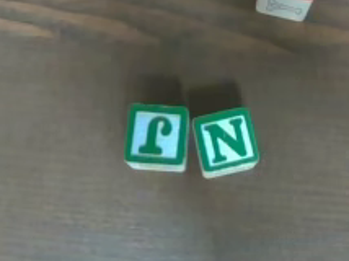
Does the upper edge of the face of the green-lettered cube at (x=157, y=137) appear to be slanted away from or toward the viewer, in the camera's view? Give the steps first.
Normal (right, down, forward): x=-0.07, y=-0.19, z=-0.98
Result: away

